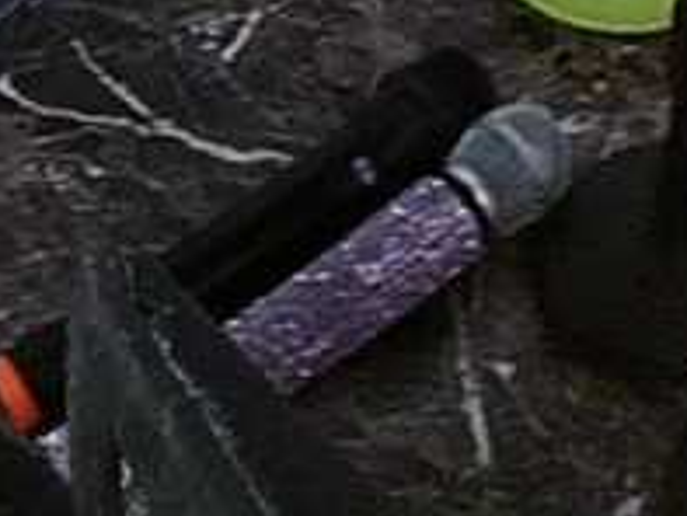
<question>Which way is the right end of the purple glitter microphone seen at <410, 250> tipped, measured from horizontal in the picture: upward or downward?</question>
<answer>upward</answer>
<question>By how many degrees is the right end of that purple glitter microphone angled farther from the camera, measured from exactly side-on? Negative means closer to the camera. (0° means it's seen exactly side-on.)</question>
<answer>17</answer>
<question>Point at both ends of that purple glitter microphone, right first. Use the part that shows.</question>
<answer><556, 121> and <255, 368></answer>
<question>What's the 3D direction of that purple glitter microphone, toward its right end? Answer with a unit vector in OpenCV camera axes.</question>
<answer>(0.77, -0.59, 0.24)</answer>
